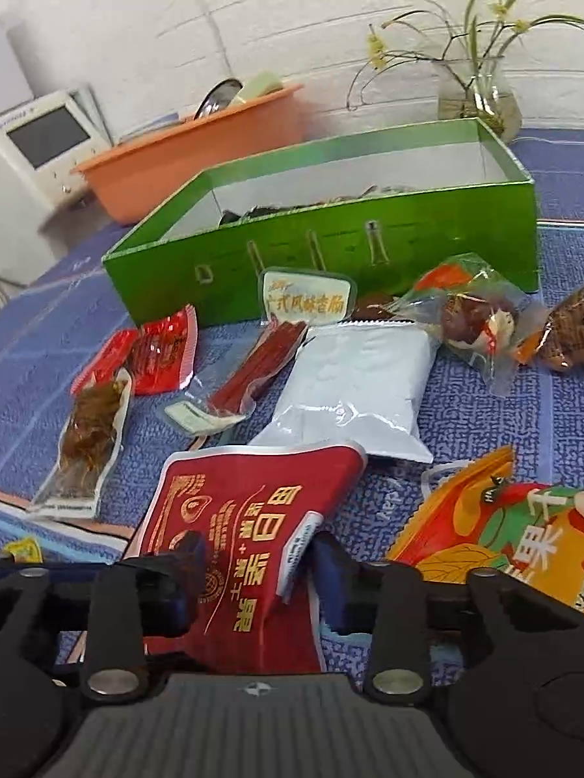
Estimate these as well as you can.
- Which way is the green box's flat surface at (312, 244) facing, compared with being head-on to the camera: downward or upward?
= down
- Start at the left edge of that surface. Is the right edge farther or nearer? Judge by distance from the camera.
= nearer
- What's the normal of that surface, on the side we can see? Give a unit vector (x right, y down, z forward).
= x=-0.20, y=0.67, z=-0.71
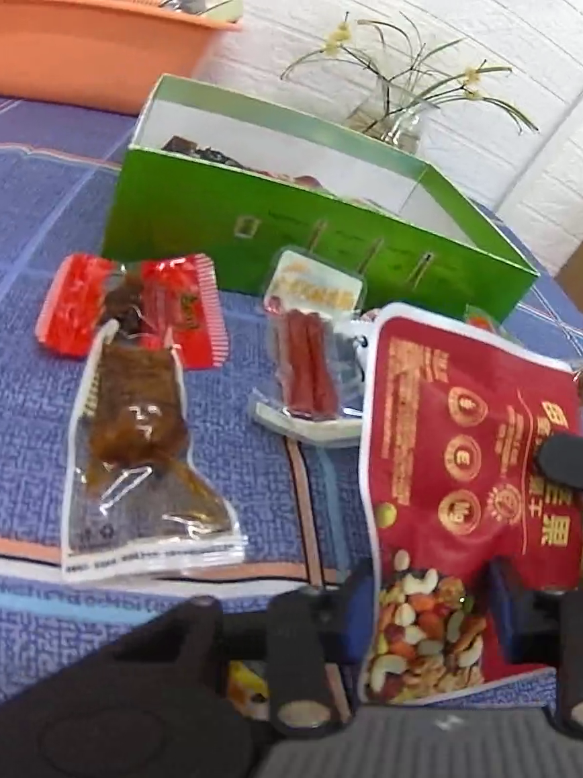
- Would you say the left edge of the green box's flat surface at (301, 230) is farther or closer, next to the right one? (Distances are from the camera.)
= closer
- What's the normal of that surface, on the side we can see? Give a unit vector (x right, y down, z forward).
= x=0.21, y=0.71, z=-0.67
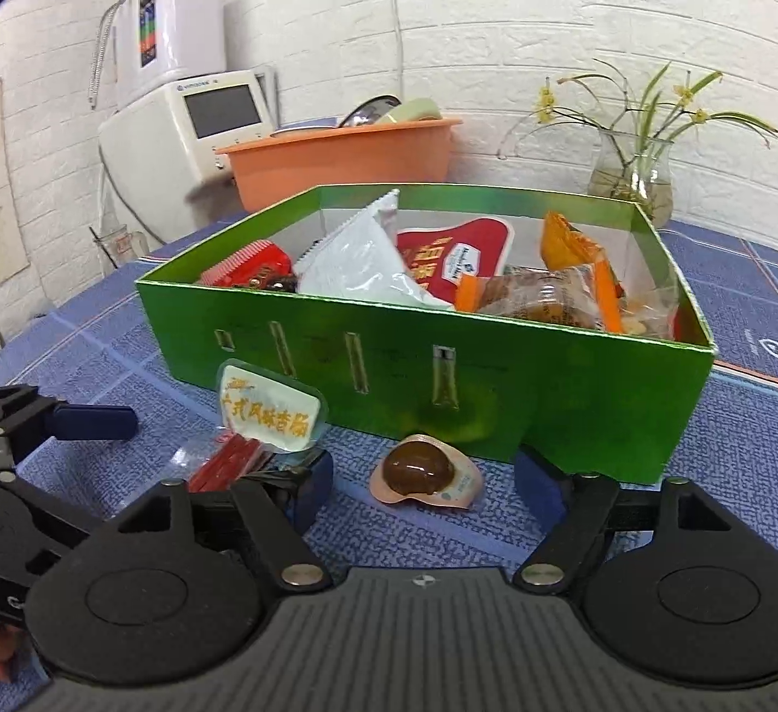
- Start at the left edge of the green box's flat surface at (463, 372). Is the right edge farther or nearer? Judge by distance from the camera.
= nearer
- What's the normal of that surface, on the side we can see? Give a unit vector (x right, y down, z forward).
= x=-0.39, y=0.57, z=-0.72
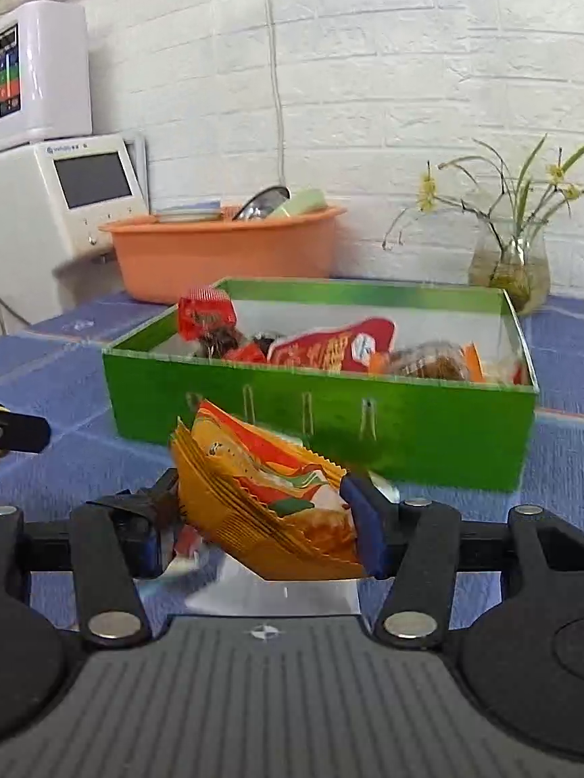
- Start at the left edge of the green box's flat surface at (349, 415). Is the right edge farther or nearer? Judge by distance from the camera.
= nearer
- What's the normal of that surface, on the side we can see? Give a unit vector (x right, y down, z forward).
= x=-0.31, y=0.45, z=-0.84
